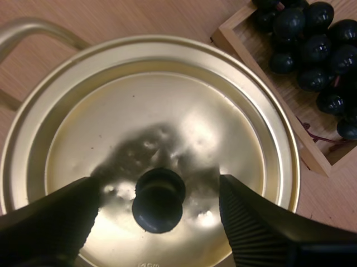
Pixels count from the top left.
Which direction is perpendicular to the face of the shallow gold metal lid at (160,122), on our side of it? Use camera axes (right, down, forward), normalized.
[0.07, 0.11, -0.99]
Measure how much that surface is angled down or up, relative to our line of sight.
Down by 3 deg.
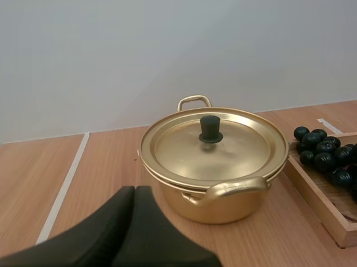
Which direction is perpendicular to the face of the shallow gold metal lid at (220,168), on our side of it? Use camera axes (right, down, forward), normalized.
[-0.06, -0.86, -0.51]
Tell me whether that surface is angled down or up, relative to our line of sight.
Up.
